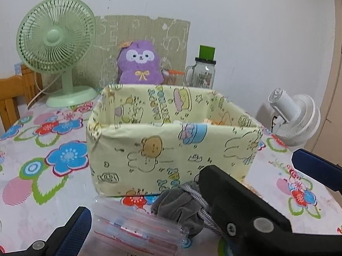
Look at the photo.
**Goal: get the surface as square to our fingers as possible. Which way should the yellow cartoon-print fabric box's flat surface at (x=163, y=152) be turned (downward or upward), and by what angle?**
turn it up by 25 degrees

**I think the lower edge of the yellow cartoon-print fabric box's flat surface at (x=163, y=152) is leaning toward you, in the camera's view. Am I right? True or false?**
false

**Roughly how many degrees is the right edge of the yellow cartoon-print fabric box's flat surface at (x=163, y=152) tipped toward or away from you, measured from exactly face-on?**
away by 14 degrees

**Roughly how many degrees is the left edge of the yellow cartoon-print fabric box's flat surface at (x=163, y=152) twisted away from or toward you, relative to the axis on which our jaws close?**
toward by 9 degrees

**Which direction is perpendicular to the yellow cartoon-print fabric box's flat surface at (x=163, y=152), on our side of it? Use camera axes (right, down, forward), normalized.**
x=0.23, y=0.50, z=-0.84

